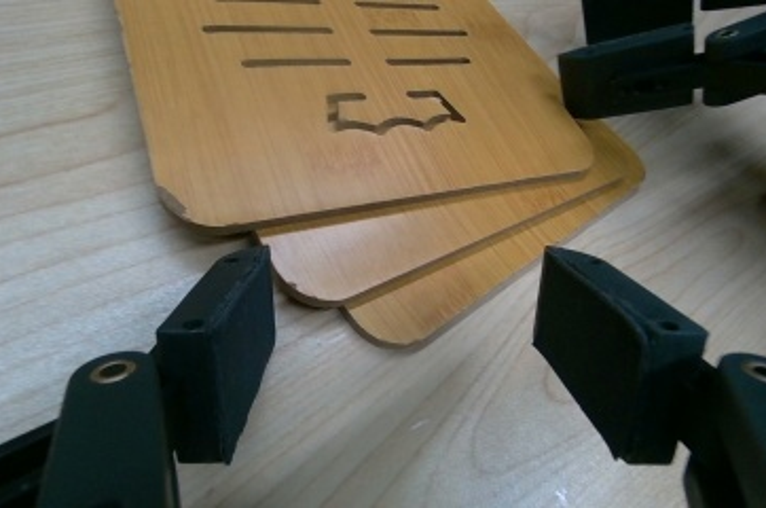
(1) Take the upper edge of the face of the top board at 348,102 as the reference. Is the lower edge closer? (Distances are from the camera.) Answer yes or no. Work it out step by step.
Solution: Normal (right, down, forward): (0.30, -0.50, -0.81)
Result: yes
